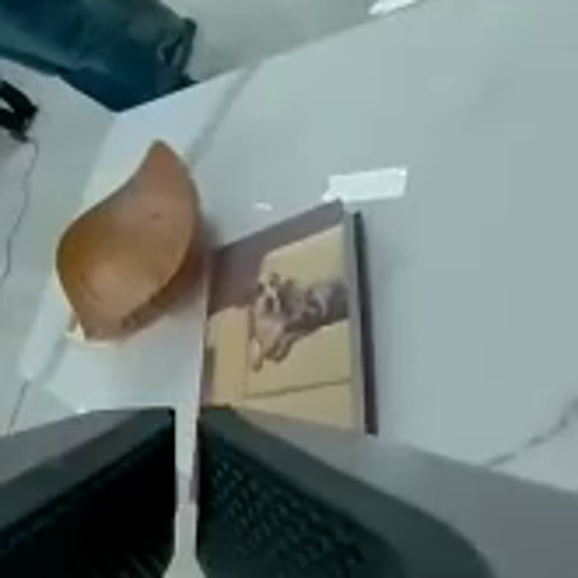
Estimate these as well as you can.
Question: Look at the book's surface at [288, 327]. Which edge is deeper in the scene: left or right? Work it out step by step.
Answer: Normal (right, down, forward): x=-0.62, y=-0.29, z=-0.73
Result: left

